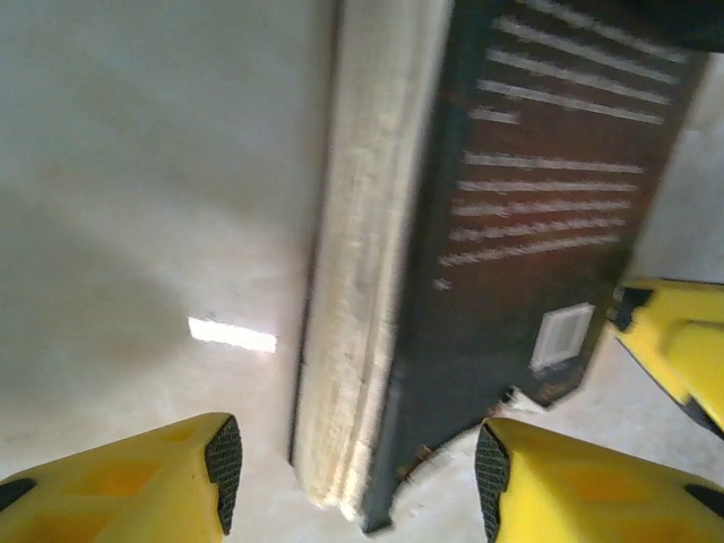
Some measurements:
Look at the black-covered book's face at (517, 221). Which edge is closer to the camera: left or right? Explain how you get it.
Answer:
Normal (right, down, forward): [0.58, 0.34, -0.74]
Result: The left edge
